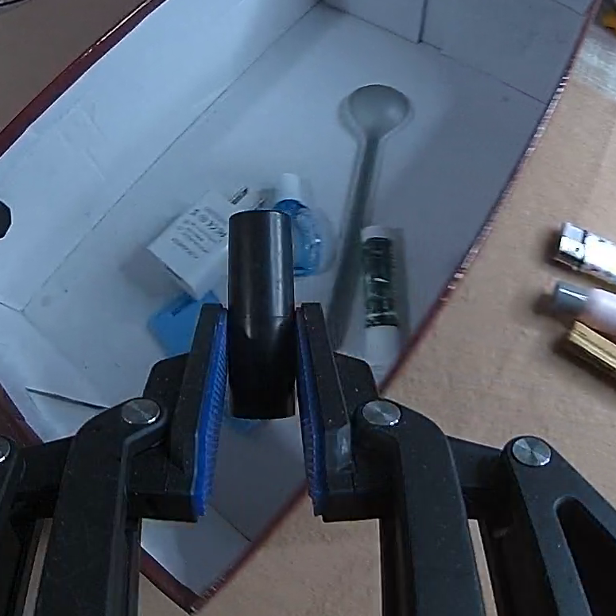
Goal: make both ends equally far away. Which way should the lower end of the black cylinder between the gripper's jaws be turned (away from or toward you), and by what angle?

Turn it 3° away from me.

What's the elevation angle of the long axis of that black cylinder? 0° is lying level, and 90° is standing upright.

12°.

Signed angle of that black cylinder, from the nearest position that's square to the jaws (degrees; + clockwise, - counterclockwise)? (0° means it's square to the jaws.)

-3

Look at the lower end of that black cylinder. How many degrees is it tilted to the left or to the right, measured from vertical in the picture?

2° right.

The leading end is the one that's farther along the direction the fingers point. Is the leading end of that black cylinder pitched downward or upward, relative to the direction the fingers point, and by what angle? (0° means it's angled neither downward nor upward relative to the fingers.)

57° up.

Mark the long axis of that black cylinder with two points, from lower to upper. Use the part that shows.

(265, 420) and (256, 208)

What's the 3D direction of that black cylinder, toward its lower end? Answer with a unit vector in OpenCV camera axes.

x=0.06, y=1.00, z=-0.07

